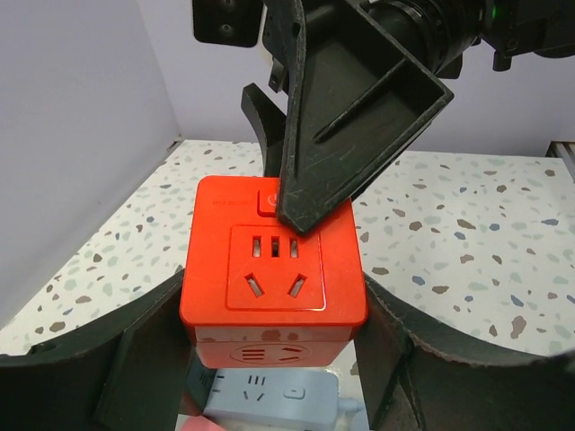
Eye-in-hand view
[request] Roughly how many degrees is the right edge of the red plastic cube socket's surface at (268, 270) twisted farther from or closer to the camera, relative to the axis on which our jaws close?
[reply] Farther from the camera by 3°
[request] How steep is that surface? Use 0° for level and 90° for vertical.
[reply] 20°
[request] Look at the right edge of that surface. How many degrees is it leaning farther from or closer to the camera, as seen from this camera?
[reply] 0°
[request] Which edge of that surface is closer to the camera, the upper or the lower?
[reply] The lower edge
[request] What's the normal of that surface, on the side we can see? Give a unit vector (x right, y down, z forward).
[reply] x=0.05, y=-0.53, z=-0.85
